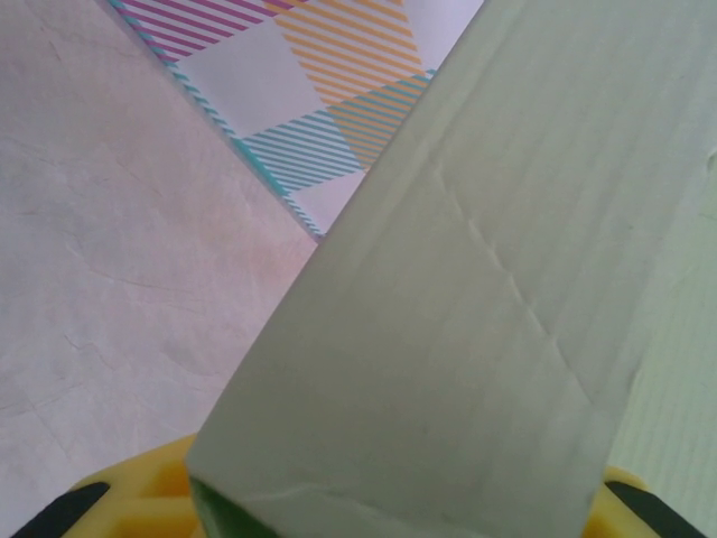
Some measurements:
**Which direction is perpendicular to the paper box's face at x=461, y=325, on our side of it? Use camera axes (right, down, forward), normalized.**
x=0.04, y=-0.25, z=-0.97

